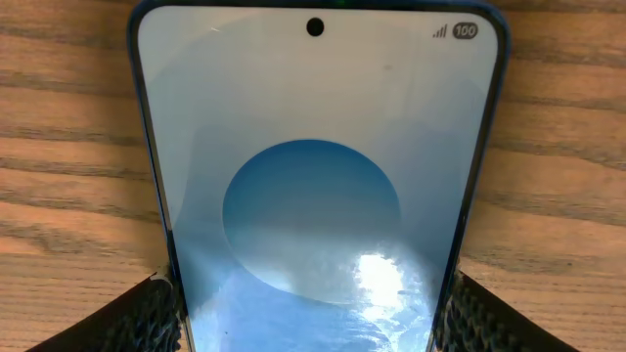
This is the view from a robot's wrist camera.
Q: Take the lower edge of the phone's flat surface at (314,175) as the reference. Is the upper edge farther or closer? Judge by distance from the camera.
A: closer
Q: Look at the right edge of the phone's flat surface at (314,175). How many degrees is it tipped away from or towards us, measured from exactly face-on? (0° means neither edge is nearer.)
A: towards by 1 degree
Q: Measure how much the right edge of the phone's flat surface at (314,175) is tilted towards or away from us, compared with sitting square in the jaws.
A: towards by 1 degree
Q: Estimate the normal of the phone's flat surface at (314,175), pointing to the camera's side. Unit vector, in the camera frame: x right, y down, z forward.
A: (-0.03, 0.41, -0.91)
